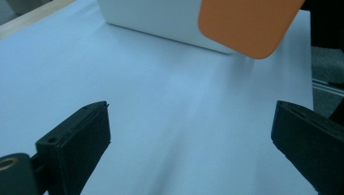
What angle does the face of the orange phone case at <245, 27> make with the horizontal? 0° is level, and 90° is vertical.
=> 80 degrees
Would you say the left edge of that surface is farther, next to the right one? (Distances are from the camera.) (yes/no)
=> Yes
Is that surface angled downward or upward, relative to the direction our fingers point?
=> Down
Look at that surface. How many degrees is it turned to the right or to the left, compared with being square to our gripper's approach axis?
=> Left by 39 degrees
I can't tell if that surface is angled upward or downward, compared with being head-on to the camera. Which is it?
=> Down
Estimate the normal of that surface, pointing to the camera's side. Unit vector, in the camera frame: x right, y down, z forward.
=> (-0.60, 0.51, -0.62)
